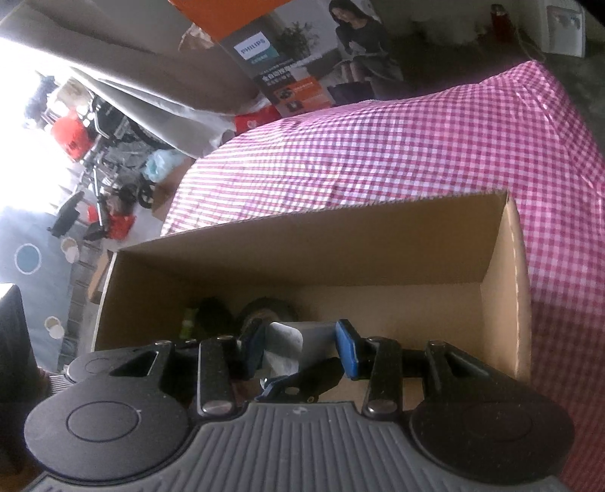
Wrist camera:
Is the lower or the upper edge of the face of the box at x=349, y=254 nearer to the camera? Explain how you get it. Normal (right, down, forward): [-0.15, 0.90, -0.40]
Result: Upper.
